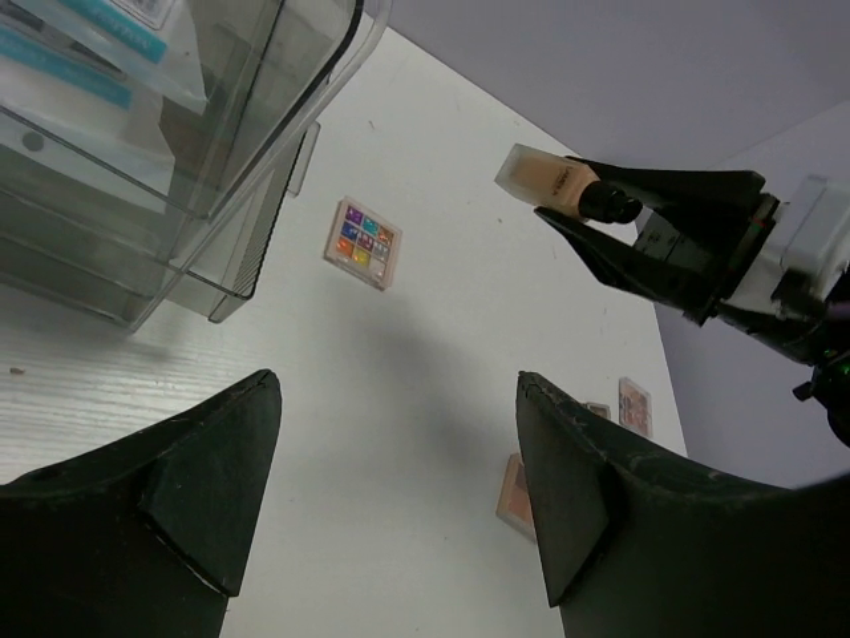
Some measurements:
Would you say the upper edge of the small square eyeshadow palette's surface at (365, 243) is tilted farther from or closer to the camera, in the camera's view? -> Farther from the camera.
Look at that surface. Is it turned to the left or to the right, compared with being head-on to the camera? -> To the right.
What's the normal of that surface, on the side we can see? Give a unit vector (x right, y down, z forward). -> x=0.65, y=-0.29, z=-0.70
